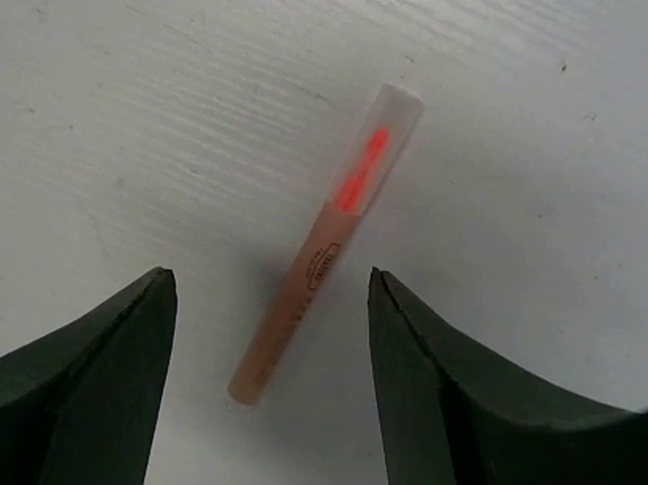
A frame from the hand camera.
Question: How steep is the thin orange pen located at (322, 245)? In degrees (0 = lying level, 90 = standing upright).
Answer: 2 deg

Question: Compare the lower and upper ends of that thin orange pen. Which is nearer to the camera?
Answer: upper

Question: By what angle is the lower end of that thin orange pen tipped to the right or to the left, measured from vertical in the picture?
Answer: 29 deg left

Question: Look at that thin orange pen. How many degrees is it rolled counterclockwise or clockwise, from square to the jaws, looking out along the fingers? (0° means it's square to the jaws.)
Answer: 29 deg CW

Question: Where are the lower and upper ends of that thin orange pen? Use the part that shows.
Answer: (237, 400) and (407, 92)

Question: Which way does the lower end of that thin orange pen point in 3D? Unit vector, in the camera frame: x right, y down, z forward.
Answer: [-0.45, 0.82, 0.35]

